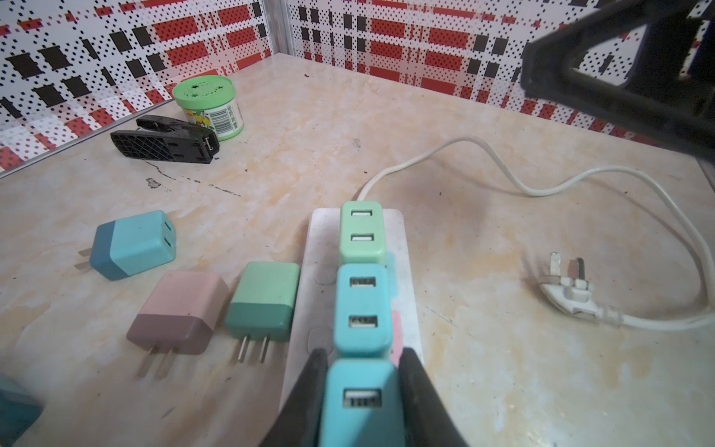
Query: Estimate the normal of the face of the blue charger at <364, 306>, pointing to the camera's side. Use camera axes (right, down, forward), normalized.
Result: x=-0.01, y=-0.67, z=-0.74
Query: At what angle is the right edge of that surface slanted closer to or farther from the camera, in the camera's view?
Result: 1 degree farther
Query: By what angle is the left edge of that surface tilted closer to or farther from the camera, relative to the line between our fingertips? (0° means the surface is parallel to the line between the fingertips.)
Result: 0 degrees
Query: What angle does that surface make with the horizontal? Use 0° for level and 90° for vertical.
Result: 1 degree
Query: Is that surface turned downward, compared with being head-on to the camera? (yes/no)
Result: no
